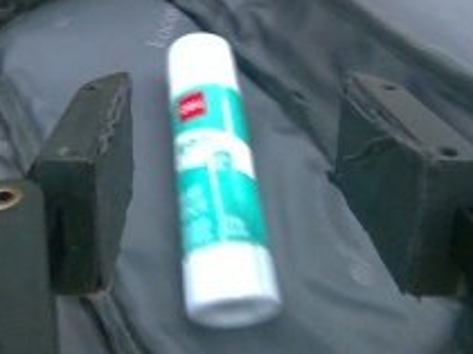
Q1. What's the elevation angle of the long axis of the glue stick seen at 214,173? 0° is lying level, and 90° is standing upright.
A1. 1°

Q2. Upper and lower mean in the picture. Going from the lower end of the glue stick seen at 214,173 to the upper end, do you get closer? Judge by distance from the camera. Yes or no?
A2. No

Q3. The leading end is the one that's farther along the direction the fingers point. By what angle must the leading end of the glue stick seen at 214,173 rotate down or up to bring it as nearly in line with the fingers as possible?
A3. Turn it 32° down

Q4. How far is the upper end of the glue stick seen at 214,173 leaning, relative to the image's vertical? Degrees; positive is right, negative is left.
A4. -8

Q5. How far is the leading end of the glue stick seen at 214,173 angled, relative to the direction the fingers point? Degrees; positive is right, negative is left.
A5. -6

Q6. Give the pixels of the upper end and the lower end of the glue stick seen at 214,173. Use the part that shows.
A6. 195,33 and 235,327

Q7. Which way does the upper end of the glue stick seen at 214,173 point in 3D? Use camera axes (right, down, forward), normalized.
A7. [-0.14, -0.86, 0.48]

